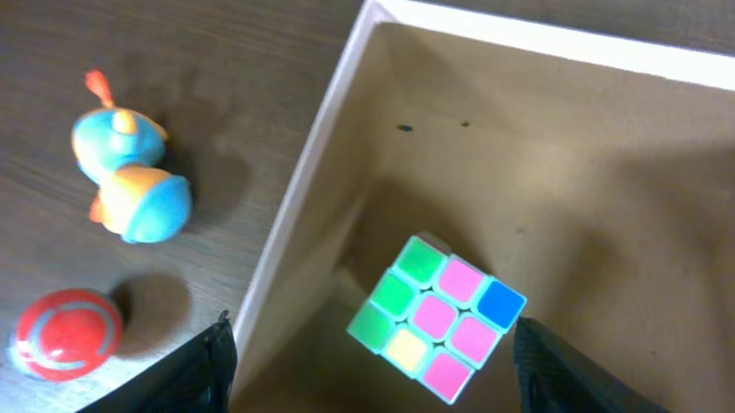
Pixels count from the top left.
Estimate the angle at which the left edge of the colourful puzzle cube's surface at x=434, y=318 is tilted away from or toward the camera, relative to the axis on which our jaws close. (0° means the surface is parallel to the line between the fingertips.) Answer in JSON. {"direction": "away", "degrees": 12}
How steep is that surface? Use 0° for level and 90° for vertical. 3°
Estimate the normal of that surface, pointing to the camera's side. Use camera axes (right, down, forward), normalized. x=-0.20, y=-0.14, z=-0.97
